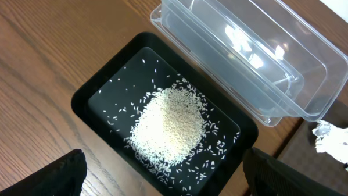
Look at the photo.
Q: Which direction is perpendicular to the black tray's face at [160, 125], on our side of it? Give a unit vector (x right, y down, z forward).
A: [0.17, -0.19, -0.97]
